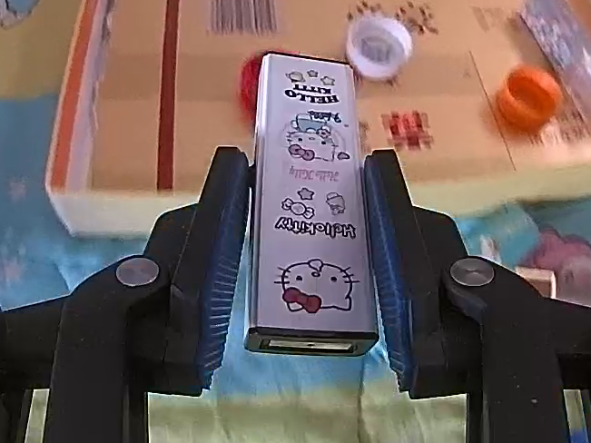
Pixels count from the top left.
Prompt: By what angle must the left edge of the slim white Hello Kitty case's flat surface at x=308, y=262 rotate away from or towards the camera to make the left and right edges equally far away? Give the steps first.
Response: Normal (right, down, forward): x=0.16, y=-0.44, z=-0.88
Result: turn it 11° away from the camera

